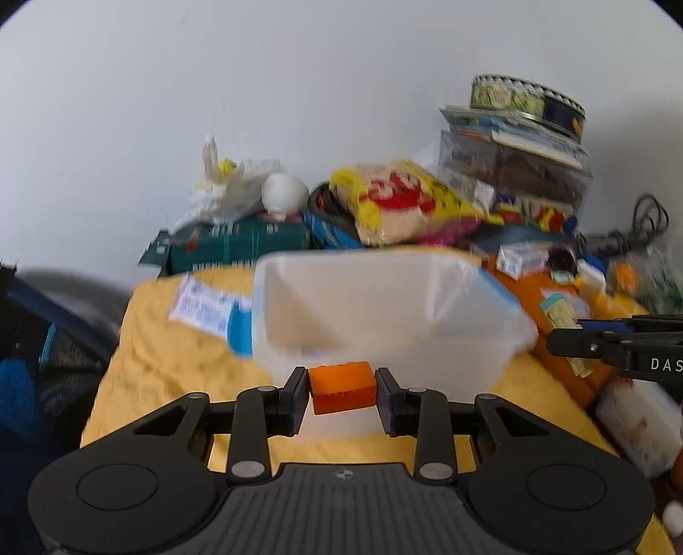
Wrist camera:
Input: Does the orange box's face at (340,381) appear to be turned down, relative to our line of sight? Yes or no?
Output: no
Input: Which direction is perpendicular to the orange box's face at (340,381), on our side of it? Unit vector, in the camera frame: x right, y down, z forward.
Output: (-0.03, -0.89, -0.46)
